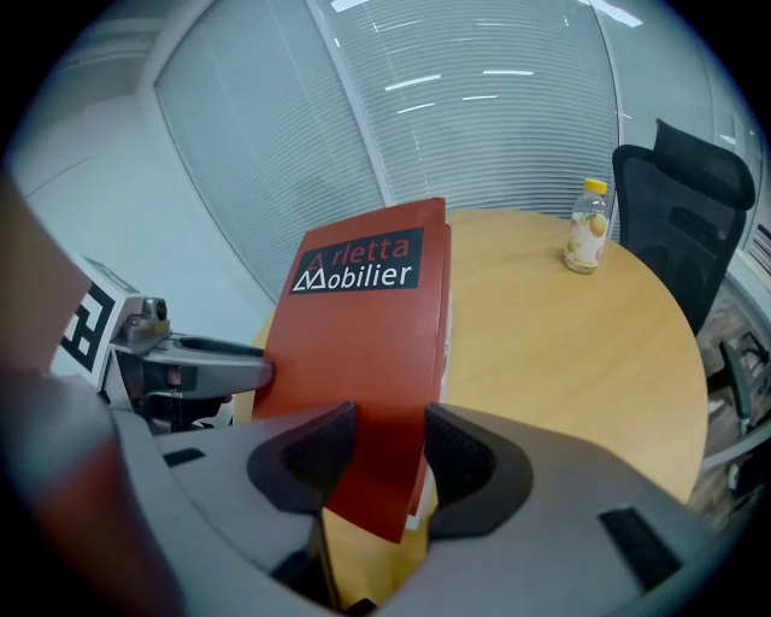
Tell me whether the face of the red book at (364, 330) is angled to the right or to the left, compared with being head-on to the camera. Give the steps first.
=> Normal (right, down, forward): (-0.38, -0.33, -0.86)
Result: left
